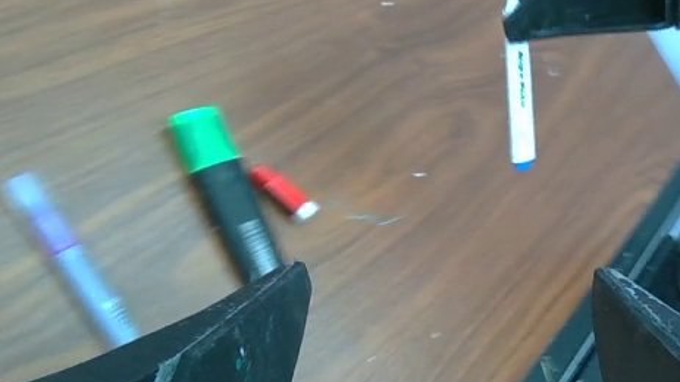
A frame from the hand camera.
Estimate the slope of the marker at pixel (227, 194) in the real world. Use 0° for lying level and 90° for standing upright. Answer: 3°
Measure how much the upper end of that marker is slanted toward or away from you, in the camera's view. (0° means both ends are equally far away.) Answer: away from me by 8°
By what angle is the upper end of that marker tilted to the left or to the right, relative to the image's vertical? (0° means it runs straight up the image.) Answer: to the left by 25°
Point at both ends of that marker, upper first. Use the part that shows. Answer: (188, 109) and (264, 276)
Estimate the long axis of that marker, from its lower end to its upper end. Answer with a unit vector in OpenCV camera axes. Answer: x=-0.41, y=-0.91, z=0.07
